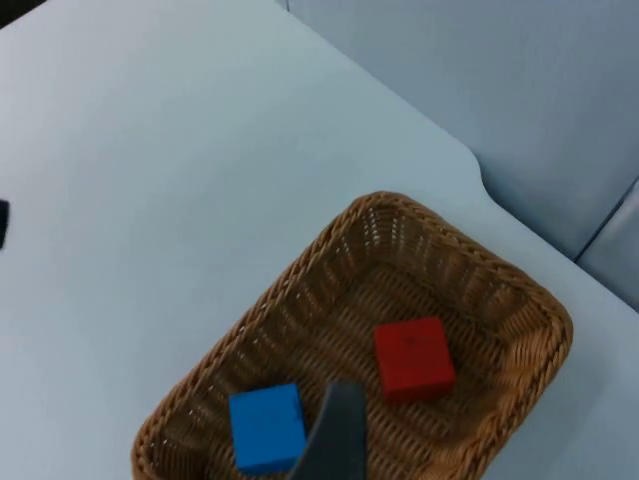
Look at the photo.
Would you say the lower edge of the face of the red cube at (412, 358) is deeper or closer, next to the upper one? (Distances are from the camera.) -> Closer.
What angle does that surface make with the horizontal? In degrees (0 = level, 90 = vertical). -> 1 deg.
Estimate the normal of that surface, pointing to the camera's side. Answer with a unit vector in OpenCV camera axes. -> (-0.05, -0.46, -0.89)
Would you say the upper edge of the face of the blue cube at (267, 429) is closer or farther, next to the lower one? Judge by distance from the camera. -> Farther.
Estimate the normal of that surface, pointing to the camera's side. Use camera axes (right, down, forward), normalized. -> (-0.04, -0.45, -0.89)
